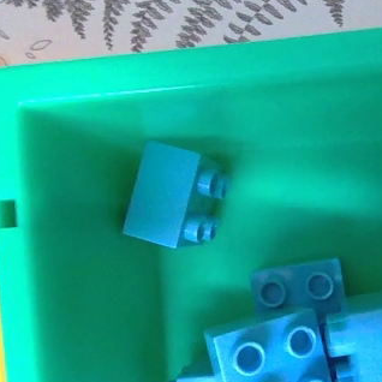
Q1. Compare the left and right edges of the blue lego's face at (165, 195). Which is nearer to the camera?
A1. Right.

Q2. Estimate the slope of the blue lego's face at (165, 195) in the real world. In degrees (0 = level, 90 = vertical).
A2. 7°.

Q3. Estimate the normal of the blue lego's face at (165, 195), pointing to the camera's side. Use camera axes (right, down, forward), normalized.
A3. [-0.20, -0.08, -0.98]

